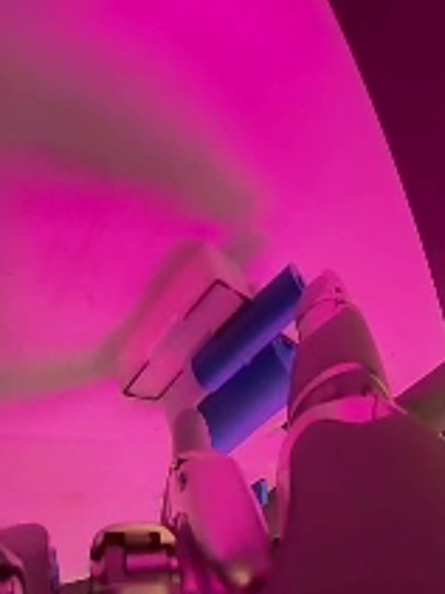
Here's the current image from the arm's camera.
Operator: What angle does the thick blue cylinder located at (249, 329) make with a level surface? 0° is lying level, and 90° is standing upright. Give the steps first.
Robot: Ends: left (198, 381); right (302, 279)
Axis, right to left (right, down, forward): [-0.69, 0.60, 0.39]
Up: [0.36, 0.72, -0.59]
Result: 2°
